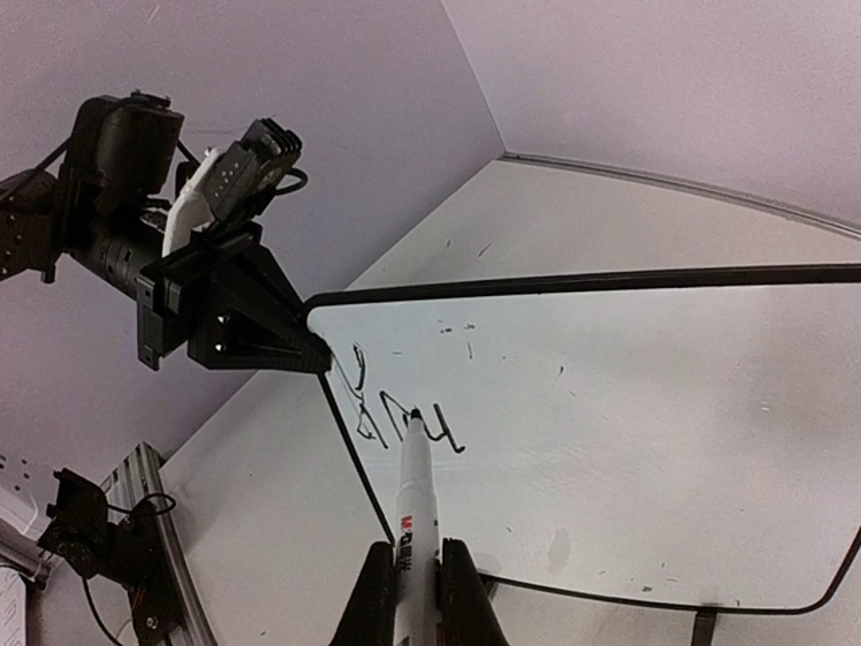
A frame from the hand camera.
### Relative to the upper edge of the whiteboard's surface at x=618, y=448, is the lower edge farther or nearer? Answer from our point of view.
farther

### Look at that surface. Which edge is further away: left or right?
the left edge

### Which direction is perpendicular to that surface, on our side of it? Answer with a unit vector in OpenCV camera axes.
[-0.45, 0.44, -0.78]

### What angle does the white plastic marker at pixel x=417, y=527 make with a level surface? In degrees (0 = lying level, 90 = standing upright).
19 deg

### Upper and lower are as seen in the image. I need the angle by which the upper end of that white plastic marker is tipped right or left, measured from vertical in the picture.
0 deg

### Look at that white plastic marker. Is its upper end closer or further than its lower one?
further

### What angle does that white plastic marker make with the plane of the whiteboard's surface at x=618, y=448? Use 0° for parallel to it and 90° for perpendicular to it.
61 deg

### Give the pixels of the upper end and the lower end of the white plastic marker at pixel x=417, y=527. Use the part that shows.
x=417, y=409 and x=417, y=645

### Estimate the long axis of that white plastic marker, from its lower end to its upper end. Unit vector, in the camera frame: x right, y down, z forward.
[-0.03, -0.39, 0.92]

